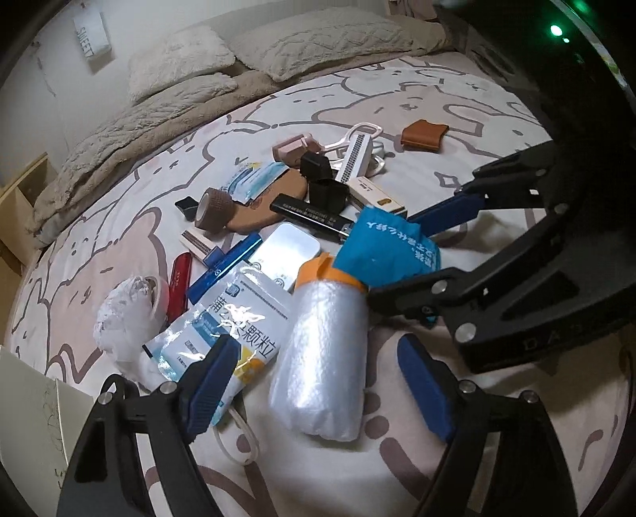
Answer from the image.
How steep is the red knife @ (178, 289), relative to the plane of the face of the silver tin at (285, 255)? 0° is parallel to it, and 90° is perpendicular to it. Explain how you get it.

Ends: lower (173, 327); upper (185, 251)
Axis, upper to lower (right, down, forward): (0.21, 0.73, -0.66)
Other normal: (-0.06, -0.41, -0.91)
Result: 17 deg

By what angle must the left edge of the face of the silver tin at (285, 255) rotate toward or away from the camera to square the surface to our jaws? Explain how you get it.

Normal (right, down, forward): (-0.06, -0.41, -0.91)
Line between the fingertips: (1.00, 0.01, 0.02)
Result: Turn it 5 deg toward the camera

